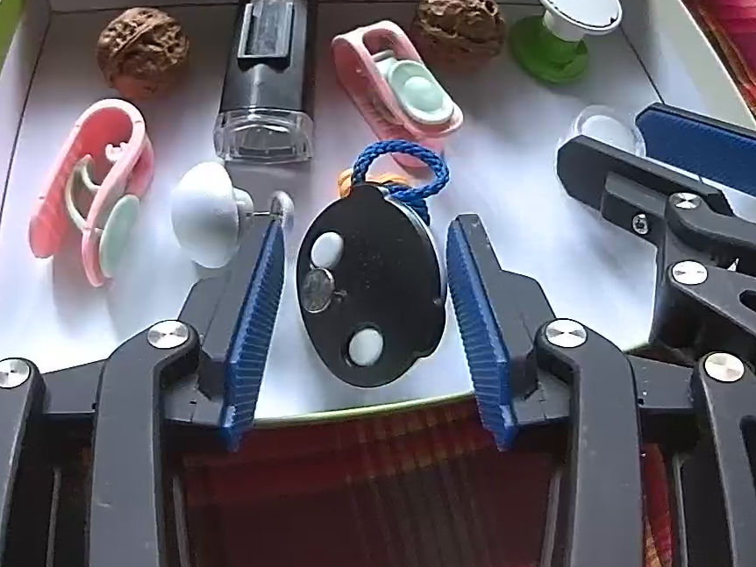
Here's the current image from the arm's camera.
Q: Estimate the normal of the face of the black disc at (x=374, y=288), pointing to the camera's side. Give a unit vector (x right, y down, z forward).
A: [-0.34, 0.04, -0.94]
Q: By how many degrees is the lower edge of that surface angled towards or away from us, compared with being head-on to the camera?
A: 3° away.
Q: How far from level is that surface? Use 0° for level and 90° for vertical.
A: 36°.
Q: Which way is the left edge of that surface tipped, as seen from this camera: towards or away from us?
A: Away.
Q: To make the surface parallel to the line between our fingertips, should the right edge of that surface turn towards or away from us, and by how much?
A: Turn it 22° away from us.
